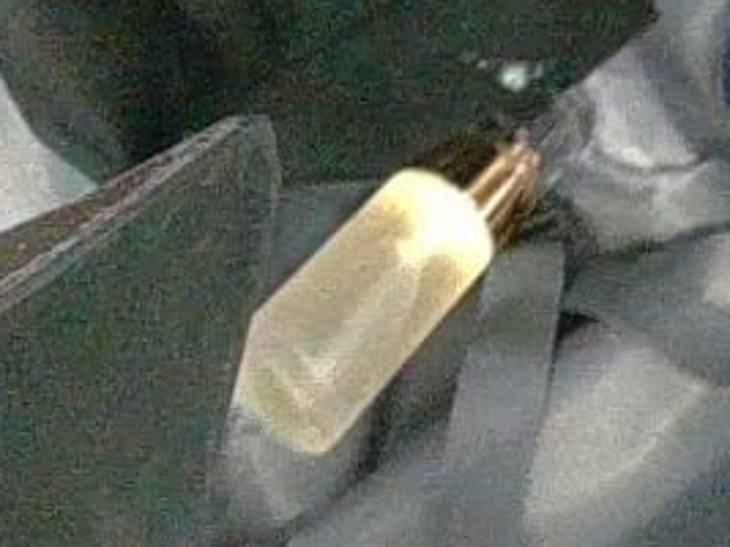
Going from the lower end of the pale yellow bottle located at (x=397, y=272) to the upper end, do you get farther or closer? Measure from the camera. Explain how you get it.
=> Ends: upper (x=522, y=136); lower (x=260, y=420)
Axis, lower to upper (right, down, forward): (0.64, -0.68, 0.36)
Result: farther
